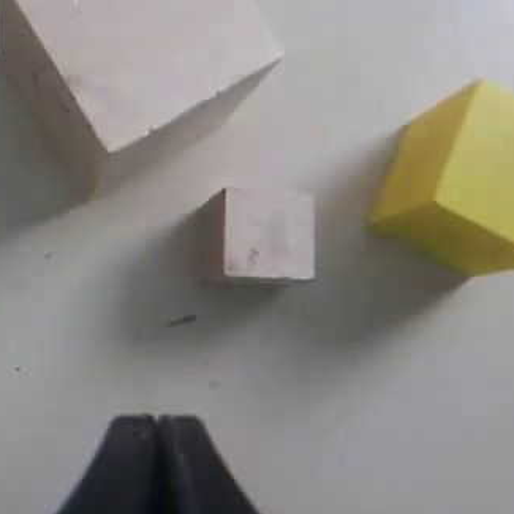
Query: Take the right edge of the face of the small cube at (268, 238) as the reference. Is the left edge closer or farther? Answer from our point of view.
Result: closer
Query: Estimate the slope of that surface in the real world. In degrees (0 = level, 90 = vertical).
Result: 1 degree
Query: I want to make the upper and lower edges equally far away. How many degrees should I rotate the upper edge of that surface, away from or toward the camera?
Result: turn it toward the camera by 12 degrees
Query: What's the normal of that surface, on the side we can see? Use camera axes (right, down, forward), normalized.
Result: [0.31, -0.17, -0.94]
